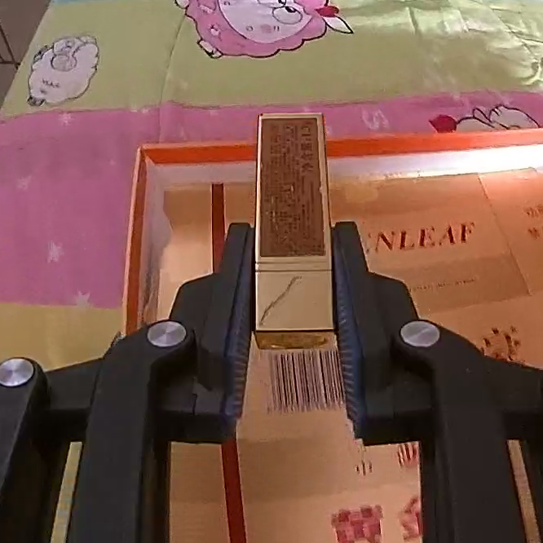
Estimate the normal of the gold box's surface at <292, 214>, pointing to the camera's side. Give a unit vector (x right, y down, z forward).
[-0.01, -0.34, -0.94]

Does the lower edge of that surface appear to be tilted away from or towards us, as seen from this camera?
towards

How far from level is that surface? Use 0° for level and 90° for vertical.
7°

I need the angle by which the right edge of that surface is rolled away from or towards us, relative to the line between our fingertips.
away by 1°

